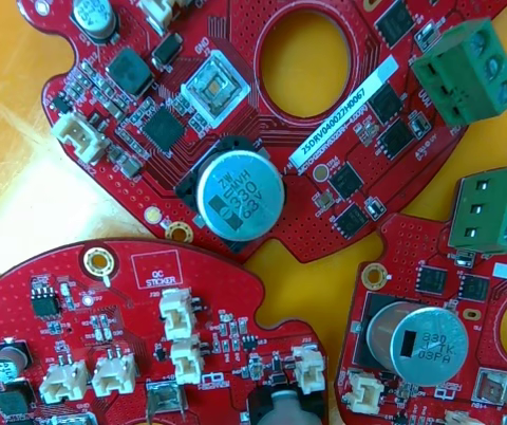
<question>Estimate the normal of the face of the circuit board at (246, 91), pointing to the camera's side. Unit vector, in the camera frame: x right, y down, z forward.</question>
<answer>(0.16, 0.13, -0.98)</answer>
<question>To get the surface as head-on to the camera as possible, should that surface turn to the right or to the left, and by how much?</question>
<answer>Turn it left by 9 degrees</answer>
